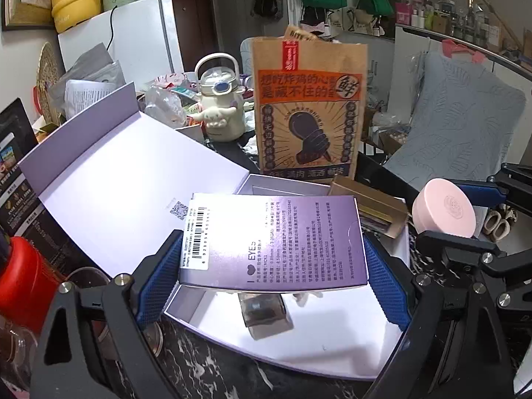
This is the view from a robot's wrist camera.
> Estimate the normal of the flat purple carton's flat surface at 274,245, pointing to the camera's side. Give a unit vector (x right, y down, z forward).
(0.00, -0.46, -0.89)
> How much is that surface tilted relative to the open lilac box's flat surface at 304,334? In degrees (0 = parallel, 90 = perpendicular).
17 degrees
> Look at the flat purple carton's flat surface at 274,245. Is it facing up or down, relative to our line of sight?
up
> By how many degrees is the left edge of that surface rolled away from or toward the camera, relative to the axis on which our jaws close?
0 degrees
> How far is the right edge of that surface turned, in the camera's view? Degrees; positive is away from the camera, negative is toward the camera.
2
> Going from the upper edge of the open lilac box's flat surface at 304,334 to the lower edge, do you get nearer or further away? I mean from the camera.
nearer
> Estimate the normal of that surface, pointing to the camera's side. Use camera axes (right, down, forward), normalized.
(-0.08, -0.70, -0.71)
